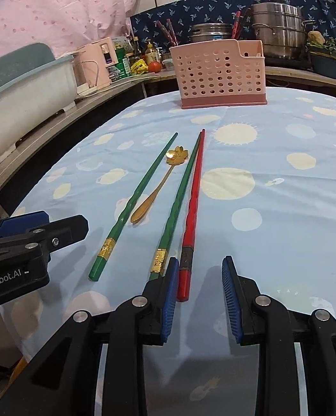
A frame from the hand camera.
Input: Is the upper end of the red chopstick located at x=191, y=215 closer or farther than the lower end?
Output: Farther.
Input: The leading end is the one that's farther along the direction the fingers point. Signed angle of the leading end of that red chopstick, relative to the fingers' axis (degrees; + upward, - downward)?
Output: 33
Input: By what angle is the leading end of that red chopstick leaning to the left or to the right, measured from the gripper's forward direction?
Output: 4 deg to the right.
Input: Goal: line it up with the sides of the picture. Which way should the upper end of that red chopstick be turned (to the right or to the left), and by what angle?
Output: Turn it 7 deg to the left.
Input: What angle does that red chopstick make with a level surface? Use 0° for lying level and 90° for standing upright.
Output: 0 deg.
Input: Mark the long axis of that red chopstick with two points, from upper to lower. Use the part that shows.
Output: x=203, y=129 and x=181, y=302
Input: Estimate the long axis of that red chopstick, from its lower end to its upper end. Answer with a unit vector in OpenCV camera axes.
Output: [0.18, -0.71, 0.68]
